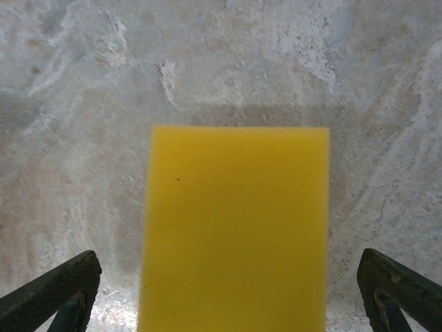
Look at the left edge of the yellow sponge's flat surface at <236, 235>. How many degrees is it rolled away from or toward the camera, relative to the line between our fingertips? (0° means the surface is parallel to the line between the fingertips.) Away by 6°
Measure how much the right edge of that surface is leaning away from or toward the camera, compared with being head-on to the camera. Toward by 4°
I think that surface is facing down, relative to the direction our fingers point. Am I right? No
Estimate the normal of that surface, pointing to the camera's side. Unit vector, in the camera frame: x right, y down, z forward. (-0.13, -0.10, -0.99)
